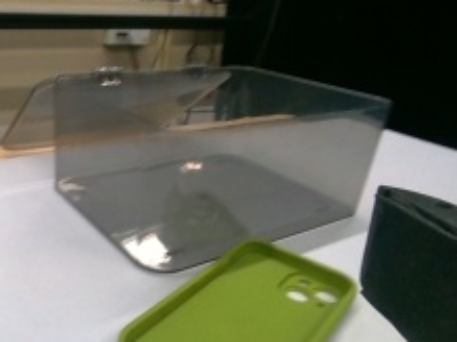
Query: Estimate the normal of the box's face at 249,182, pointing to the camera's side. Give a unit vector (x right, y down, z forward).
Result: (0.68, 0.36, -0.64)
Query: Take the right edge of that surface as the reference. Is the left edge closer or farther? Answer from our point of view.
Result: Closer
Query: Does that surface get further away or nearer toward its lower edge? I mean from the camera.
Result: Further away
